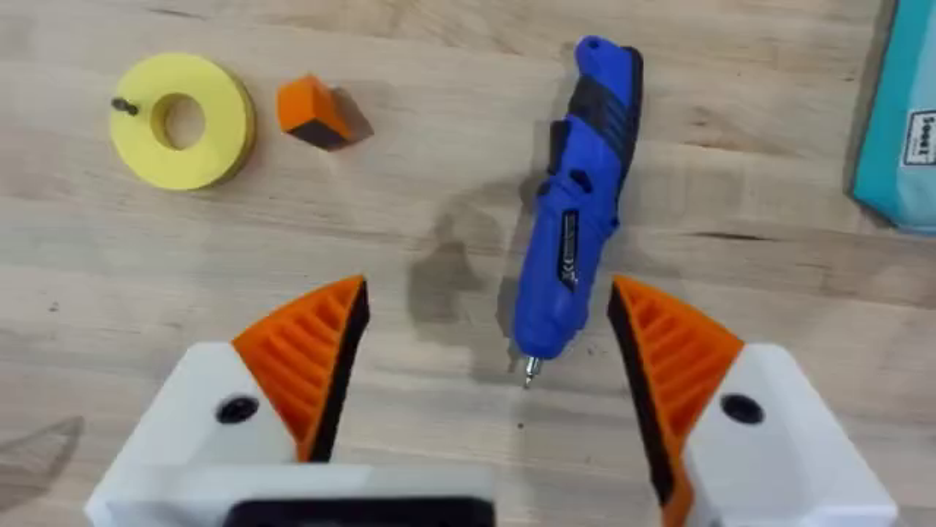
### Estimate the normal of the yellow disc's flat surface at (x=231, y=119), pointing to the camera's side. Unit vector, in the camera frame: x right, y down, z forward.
(-0.01, 0.10, -0.99)

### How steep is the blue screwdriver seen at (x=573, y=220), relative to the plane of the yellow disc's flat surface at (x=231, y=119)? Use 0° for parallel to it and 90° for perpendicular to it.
4°

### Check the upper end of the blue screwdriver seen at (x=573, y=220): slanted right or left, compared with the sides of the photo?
Right

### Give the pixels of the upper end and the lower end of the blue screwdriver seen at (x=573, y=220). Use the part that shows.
(x=623, y=41) and (x=526, y=387)

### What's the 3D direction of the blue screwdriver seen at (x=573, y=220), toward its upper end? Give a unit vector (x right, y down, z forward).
(0.27, -0.96, -0.04)

